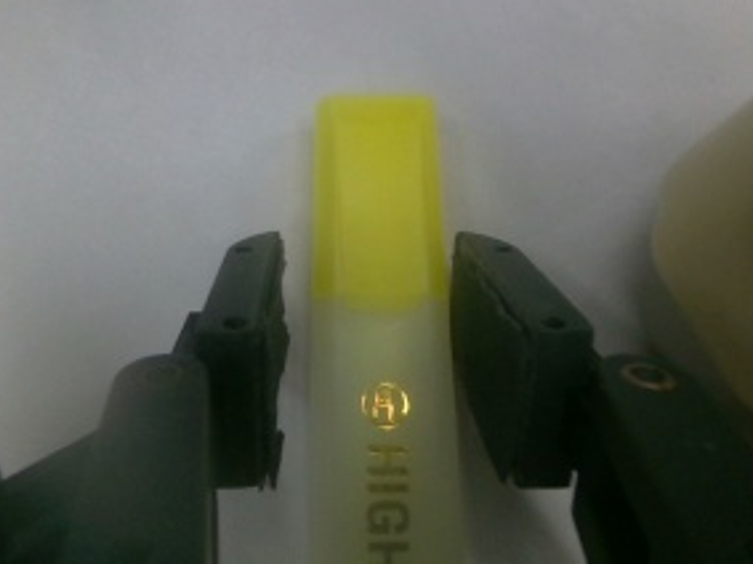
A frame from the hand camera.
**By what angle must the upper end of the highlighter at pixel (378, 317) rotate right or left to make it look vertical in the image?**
turn it right by 2°

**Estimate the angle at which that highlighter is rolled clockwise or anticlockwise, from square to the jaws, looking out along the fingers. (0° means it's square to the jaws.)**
0°

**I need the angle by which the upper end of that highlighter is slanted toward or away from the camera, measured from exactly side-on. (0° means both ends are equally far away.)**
away from the camera by 10°

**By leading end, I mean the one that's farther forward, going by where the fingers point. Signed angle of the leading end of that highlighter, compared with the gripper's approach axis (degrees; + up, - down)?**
57

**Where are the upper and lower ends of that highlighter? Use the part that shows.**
(371, 94) and (386, 563)

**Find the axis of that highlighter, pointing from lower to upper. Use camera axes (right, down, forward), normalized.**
(-0.03, -0.98, 0.21)

